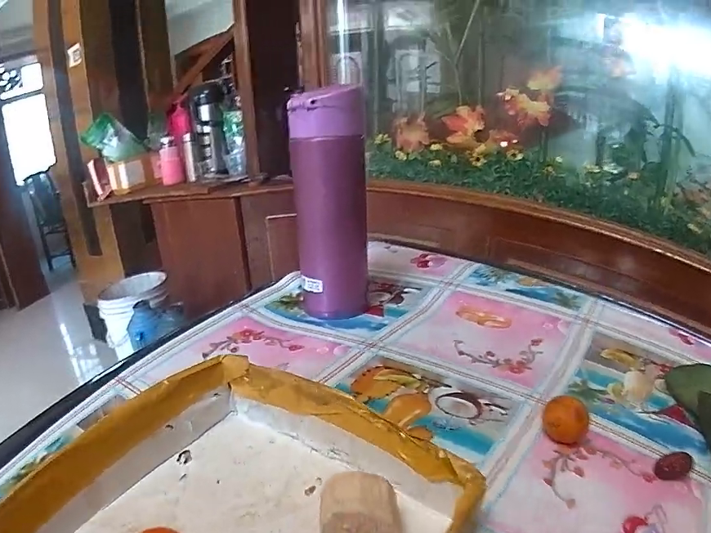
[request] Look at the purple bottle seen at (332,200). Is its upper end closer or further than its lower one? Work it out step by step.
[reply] Ends: upper (322,86); lower (341,317)
Axis, lower to upper (right, down, forward): x=-0.05, y=-0.95, z=-0.30
Result: closer
